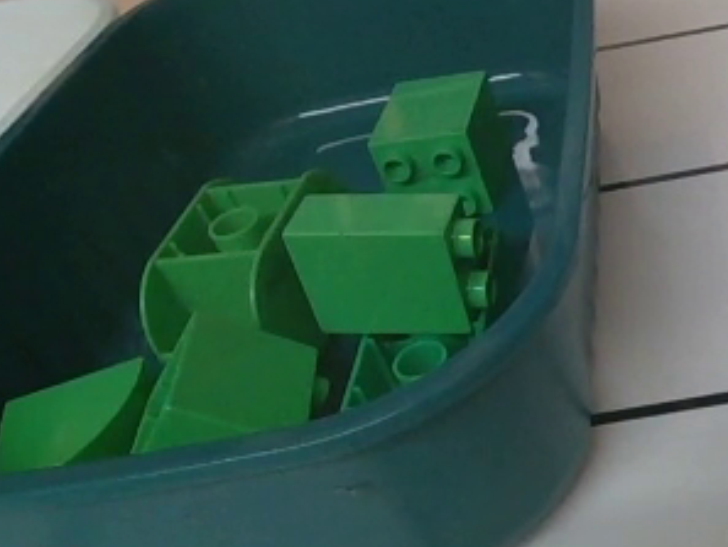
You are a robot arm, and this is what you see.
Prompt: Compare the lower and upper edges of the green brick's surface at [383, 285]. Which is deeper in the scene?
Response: The lower edge.

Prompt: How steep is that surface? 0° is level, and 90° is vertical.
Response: 86°.

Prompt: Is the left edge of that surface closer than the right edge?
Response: No.

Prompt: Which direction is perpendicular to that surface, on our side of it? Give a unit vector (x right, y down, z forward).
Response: x=-0.34, y=0.60, z=-0.72

